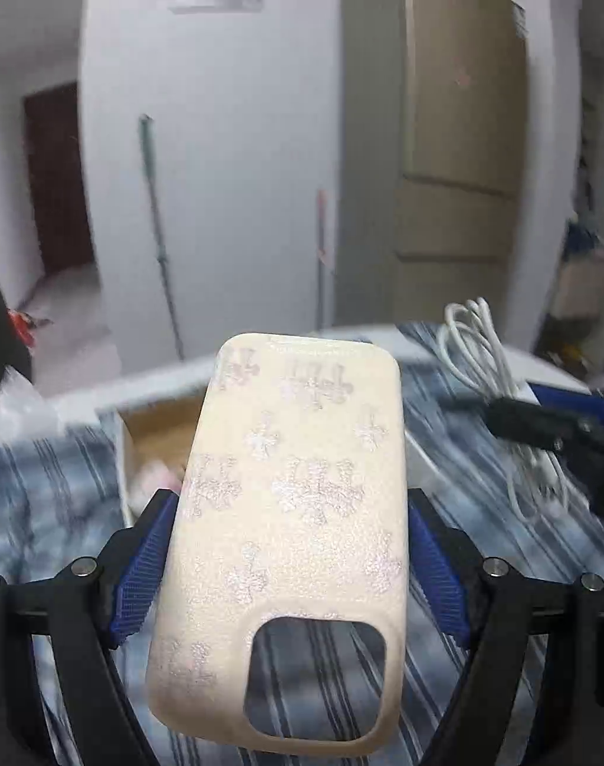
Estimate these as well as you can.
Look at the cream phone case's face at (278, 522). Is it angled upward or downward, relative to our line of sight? Up
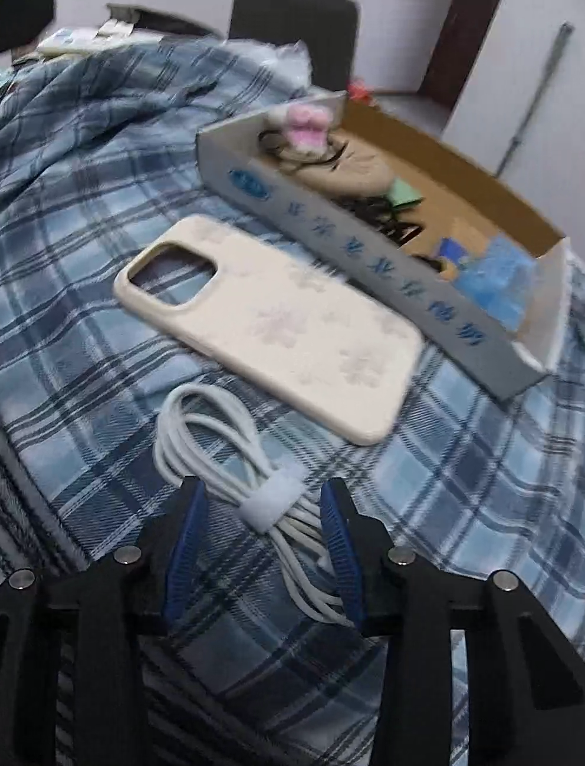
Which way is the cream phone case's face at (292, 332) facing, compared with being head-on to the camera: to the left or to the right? Right
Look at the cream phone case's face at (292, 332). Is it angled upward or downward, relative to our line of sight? Up
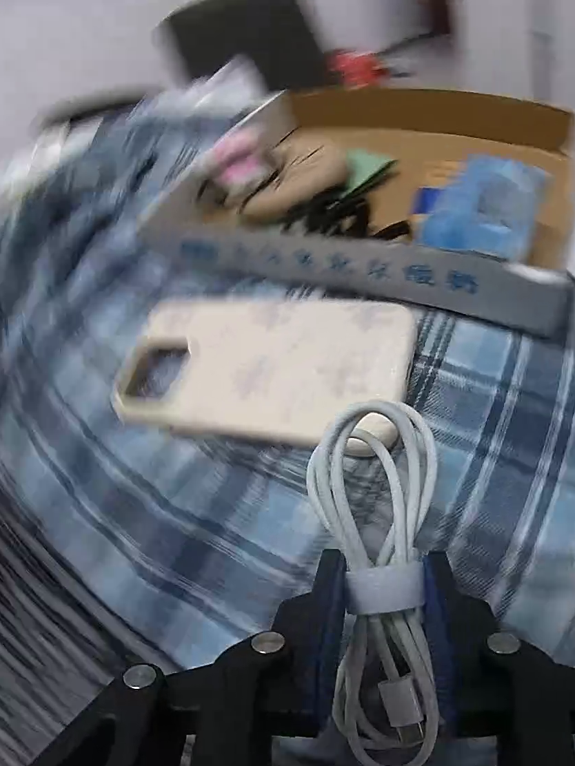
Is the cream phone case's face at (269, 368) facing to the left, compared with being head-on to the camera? Yep
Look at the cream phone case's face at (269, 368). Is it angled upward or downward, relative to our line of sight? Up
